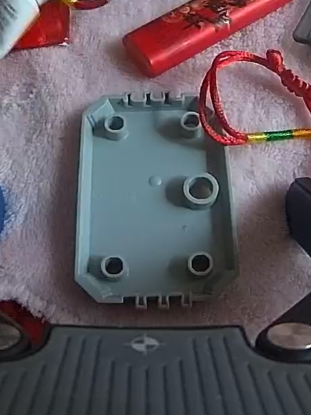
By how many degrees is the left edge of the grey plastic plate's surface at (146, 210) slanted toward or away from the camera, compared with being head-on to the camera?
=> 3° away from the camera
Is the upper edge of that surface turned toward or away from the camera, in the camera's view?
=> Away from the camera
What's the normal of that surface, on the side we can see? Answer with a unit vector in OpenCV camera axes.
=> (-0.04, -0.36, -0.93)
